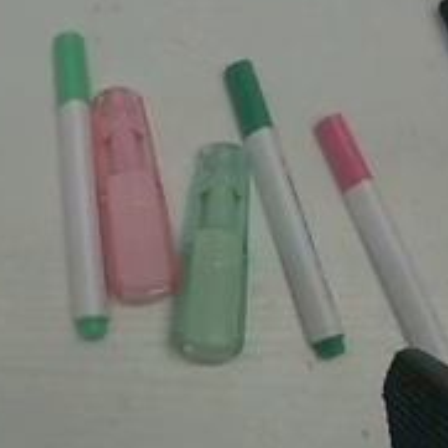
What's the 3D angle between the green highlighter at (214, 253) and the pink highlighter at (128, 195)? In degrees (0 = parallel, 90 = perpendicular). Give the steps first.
Ends: upper (221, 143); lower (207, 363)
Axis, lower to upper (right, down, forward): x=0.06, y=-0.94, z=0.32
Other ends: upper (112, 87); lower (144, 301)
Other axis, lower to upper: x=-0.17, y=-0.94, z=0.30
Result: 13°.
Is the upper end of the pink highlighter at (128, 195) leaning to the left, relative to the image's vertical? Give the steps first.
Ends: upper (112, 87); lower (144, 301)
Result: Yes.
